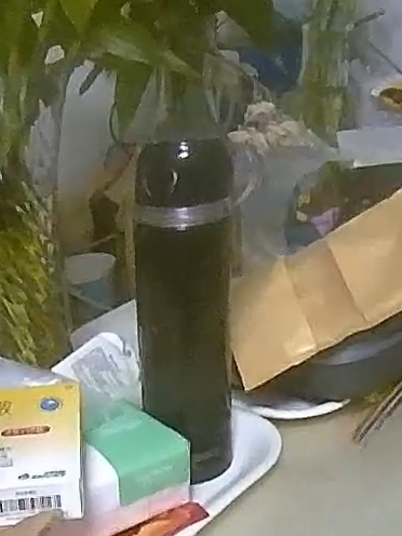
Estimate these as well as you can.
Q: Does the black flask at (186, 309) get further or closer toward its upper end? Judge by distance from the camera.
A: Closer
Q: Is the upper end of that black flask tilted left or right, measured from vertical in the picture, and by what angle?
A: 3° left
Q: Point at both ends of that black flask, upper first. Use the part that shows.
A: (183, 138) and (200, 481)
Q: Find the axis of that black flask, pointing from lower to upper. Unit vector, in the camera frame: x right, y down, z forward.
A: (-0.06, -0.95, -0.30)
